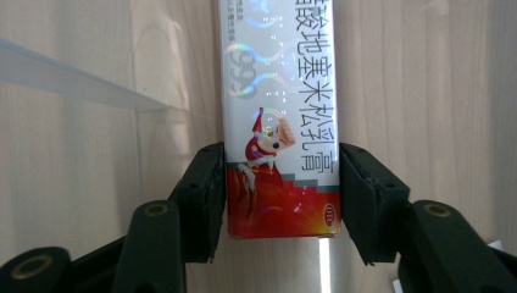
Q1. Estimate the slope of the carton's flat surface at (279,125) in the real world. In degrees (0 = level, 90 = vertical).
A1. 3 degrees.

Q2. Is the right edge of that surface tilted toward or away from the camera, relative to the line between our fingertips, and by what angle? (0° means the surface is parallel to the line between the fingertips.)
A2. Toward the camera by 3 degrees.

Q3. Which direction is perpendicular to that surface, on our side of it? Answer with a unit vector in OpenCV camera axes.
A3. x=-0.05, y=0.05, z=-1.00

